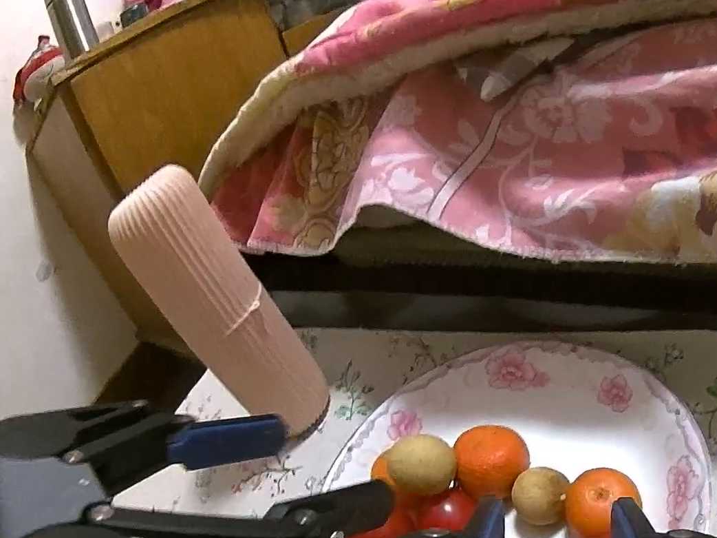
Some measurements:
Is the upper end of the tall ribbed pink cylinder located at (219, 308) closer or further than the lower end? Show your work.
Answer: Ends: upper (135, 189); lower (315, 422)
Axis, lower to upper (right, down, forward): [-0.47, -0.77, -0.44]
Result: closer
